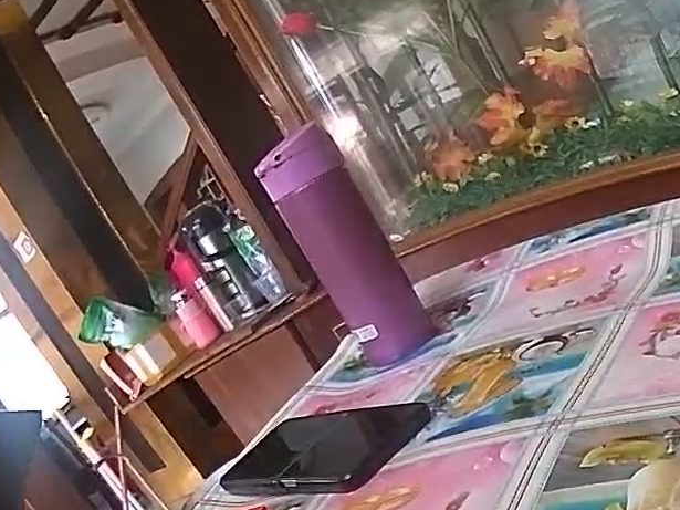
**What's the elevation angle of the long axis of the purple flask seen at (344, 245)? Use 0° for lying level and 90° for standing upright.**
89 deg

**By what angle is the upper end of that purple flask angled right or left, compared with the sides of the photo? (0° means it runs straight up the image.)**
30 deg left

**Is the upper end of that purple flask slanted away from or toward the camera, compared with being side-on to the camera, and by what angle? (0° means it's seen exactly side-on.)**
4 deg toward

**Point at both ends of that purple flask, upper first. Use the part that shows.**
(282, 139) and (408, 354)

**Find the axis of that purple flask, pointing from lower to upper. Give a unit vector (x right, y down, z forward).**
(-0.50, -0.86, -0.07)

